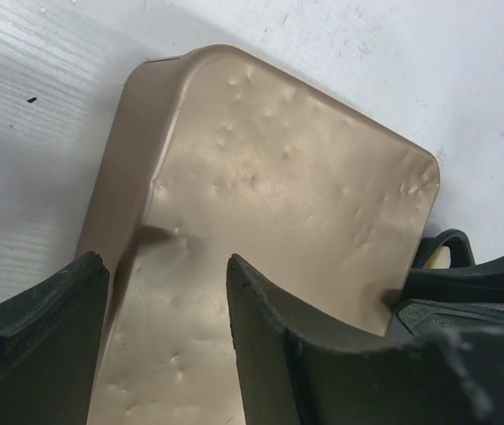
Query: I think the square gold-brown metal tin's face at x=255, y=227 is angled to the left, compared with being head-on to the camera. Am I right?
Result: nope
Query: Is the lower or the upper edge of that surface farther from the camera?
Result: the lower edge
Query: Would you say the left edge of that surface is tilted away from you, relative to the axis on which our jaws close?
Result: nope
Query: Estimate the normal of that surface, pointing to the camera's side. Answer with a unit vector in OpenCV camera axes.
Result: x=0.59, y=0.24, z=-0.77
